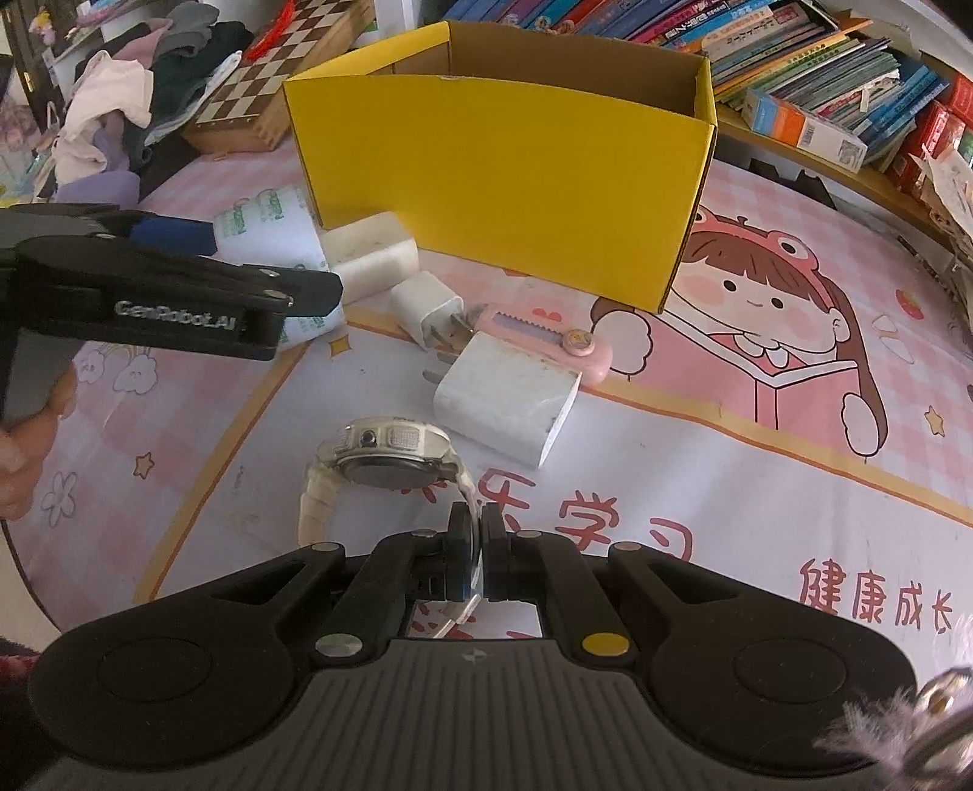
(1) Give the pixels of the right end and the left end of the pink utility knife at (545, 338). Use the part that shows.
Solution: (611, 365) and (478, 312)
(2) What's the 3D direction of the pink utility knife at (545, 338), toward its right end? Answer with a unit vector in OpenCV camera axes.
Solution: x=0.86, y=0.39, z=-0.33
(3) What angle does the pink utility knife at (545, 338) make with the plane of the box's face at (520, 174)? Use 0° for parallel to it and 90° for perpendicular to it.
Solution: 7°
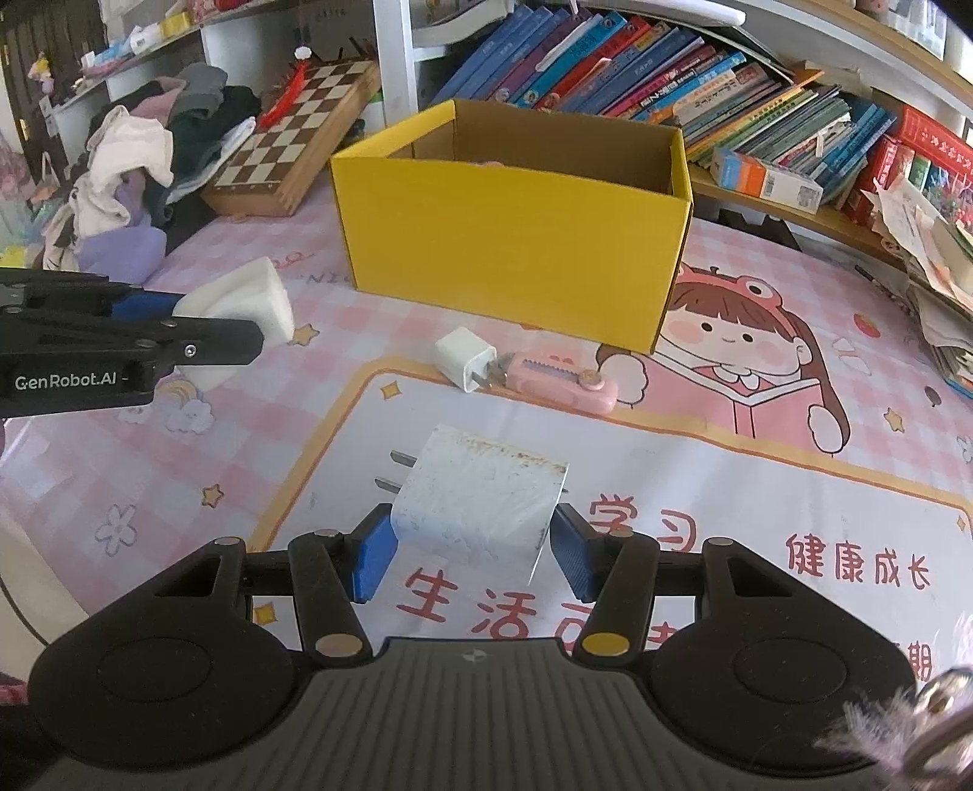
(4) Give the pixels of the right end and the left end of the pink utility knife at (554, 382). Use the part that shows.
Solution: (616, 400) and (491, 365)
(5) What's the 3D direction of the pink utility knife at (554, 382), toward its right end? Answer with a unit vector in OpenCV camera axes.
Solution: x=0.92, y=0.27, z=-0.30
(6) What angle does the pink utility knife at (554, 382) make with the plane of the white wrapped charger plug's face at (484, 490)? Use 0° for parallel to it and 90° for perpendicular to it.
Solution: 3°
